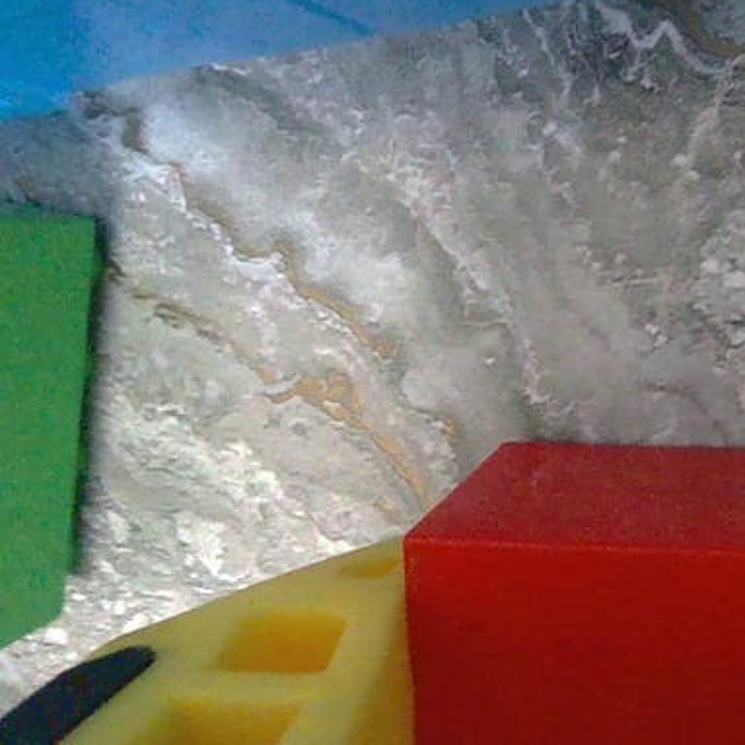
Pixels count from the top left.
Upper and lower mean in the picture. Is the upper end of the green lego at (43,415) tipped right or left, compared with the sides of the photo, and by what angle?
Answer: right by 1 degree
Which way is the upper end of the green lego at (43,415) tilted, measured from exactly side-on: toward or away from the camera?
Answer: toward the camera
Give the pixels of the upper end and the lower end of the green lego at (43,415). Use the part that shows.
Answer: (48,210) and (37,636)
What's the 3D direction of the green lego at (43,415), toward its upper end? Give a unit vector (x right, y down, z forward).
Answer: [0.06, -0.96, -0.28]
